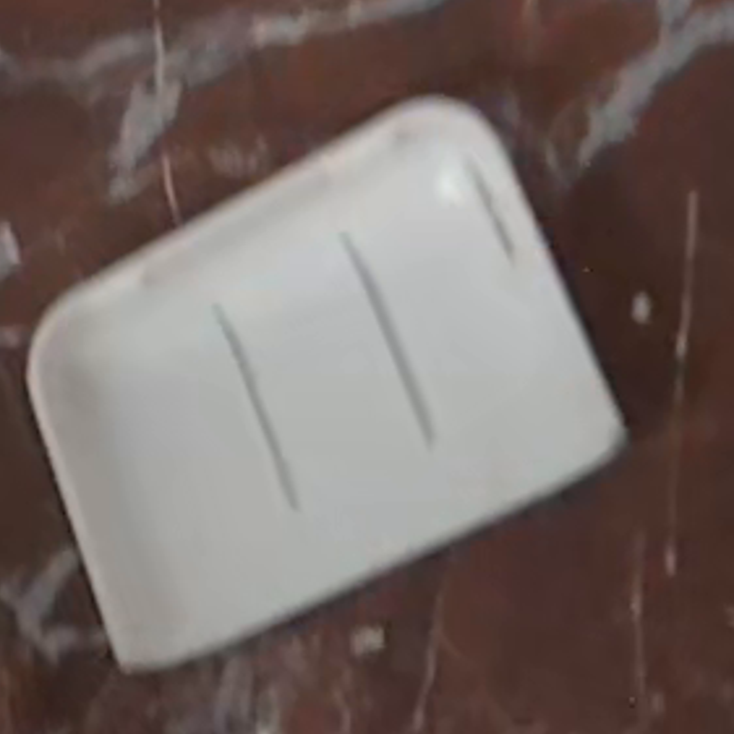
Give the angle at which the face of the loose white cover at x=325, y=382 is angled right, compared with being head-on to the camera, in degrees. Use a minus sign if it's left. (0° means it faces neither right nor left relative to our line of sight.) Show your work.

Normal (right, down, forward): x=-0.15, y=0.03, z=-0.99
Result: -10

